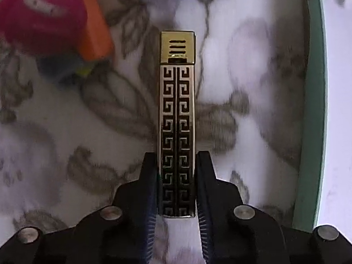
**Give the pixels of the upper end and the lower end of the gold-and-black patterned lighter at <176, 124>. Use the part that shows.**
<176, 31> and <176, 216>

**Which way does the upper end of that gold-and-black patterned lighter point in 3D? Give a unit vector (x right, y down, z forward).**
(0.00, -1.00, -0.03)

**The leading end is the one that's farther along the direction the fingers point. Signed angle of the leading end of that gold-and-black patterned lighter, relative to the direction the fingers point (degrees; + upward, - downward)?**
68

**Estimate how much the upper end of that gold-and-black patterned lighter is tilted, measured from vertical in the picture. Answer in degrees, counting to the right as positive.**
0

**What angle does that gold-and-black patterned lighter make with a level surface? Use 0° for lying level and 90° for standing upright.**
5 degrees.

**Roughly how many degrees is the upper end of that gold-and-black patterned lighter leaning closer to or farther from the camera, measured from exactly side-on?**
0 degrees.

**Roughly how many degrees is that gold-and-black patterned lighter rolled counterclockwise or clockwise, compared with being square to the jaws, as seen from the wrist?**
0 degrees.

